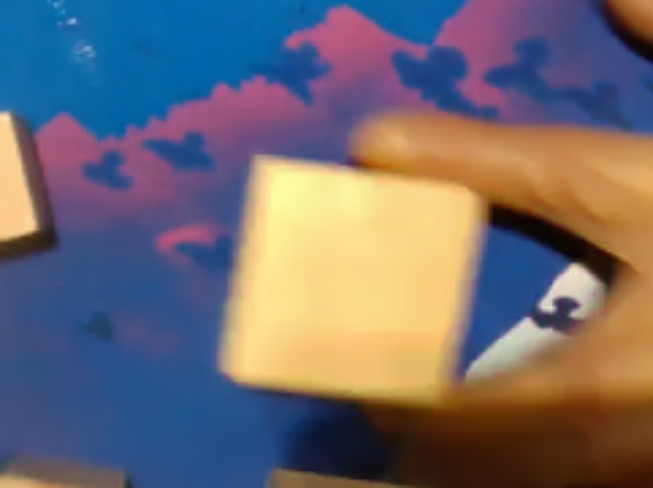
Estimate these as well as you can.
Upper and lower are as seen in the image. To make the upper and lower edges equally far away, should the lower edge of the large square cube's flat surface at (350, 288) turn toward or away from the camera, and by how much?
Turn it toward the camera by 5°

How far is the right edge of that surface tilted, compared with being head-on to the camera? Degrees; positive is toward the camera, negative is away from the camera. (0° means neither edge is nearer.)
-7

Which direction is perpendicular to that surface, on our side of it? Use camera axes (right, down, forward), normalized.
(0.10, 0.06, -0.99)

